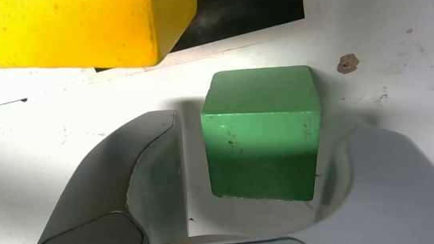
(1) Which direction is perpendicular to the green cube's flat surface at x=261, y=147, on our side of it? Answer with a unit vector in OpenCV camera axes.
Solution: (-0.14, 0.47, -0.87)
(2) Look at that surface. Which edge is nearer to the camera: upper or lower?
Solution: the upper edge
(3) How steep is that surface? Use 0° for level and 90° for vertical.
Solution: 3°
